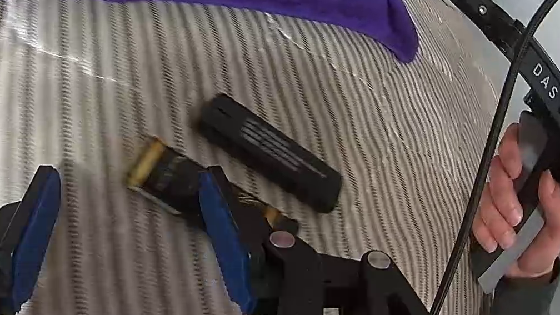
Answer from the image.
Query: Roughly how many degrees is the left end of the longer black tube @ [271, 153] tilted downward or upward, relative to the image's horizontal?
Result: 35 degrees up
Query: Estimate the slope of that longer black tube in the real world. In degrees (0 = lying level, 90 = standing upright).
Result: 0 degrees
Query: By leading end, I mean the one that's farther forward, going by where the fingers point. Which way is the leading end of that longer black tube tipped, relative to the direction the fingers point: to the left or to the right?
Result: left
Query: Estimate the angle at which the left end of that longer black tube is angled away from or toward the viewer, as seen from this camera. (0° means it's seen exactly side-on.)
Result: 18 degrees toward
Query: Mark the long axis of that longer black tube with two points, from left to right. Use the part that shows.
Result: [202, 105] and [339, 202]
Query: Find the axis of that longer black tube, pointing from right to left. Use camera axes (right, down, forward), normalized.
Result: [-0.78, -0.54, -0.31]
